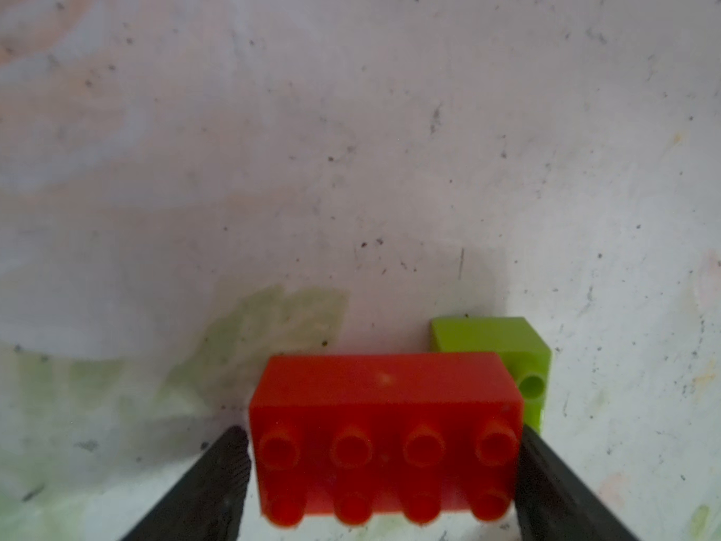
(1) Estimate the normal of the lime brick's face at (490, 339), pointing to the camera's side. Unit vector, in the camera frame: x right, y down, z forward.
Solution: (0.02, -0.92, -0.39)
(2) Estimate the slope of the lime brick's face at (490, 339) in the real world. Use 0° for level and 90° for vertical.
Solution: 87 degrees
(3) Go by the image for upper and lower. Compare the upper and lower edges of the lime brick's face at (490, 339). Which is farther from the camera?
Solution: upper
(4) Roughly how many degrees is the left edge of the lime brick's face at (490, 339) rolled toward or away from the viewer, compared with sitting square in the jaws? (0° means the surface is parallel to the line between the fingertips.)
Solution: toward by 2 degrees
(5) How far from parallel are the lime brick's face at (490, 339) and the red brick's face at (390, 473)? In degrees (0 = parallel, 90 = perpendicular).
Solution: 81 degrees
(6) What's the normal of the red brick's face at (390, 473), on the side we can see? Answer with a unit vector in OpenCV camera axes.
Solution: (-0.01, 0.24, -0.97)
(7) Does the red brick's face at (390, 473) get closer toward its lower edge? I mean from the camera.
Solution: no
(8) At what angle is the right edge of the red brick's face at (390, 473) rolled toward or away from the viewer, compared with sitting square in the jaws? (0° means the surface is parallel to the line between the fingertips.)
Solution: away by 3 degrees
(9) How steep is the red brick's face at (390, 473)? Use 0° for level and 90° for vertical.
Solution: 21 degrees
